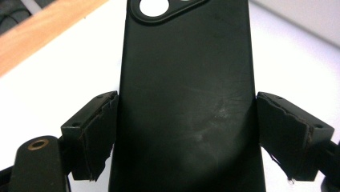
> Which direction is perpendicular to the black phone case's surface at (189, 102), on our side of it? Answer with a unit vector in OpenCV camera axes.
x=-0.09, y=-0.20, z=-0.97
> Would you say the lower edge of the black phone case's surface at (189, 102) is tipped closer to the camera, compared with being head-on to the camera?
yes
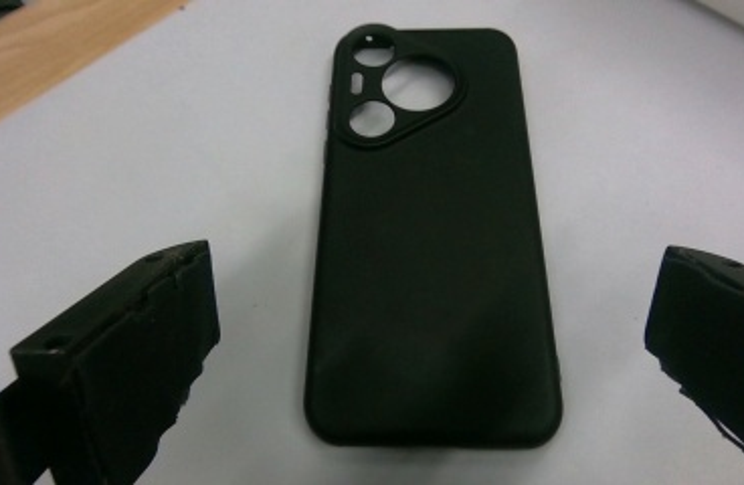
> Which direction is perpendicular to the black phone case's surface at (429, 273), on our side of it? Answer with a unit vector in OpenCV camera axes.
x=-0.07, y=-0.38, z=-0.92
